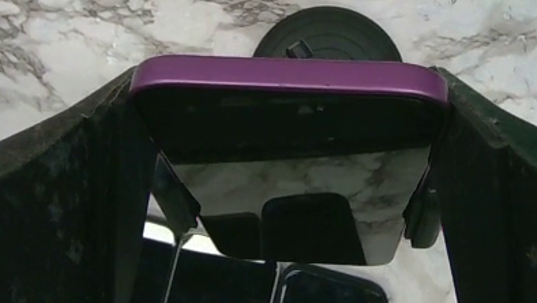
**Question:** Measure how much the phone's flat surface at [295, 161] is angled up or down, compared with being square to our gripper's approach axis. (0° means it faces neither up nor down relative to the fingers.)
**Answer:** 3 degrees up

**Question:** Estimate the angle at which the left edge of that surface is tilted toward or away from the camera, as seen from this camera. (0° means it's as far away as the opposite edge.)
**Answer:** 4 degrees away

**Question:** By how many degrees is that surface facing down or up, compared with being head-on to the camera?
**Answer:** 62 degrees down

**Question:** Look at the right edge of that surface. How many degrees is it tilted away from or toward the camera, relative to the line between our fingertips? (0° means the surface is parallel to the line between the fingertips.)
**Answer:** 1 degree toward

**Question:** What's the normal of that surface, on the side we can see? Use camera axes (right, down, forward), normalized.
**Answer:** [-0.06, 0.87, -0.48]

